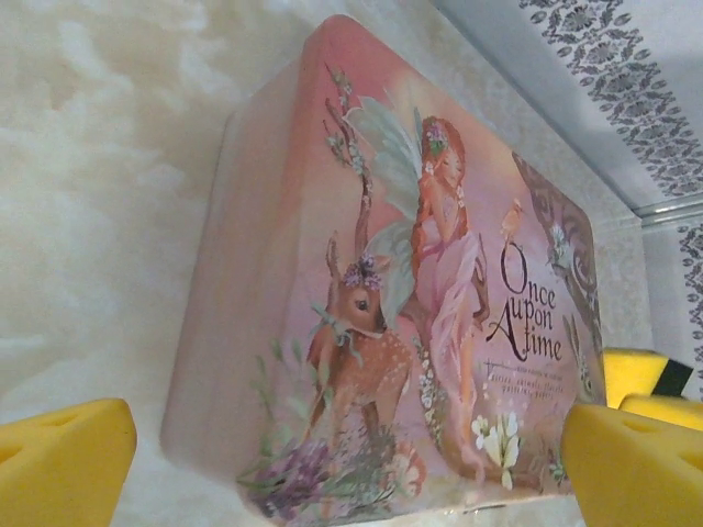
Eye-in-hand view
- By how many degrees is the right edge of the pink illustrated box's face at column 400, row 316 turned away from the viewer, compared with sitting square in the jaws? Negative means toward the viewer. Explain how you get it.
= Normal (right, down, forward): (0.67, -0.16, -0.73)
Line between the fingertips: (1.00, 0.01, 0.01)
Result: 41
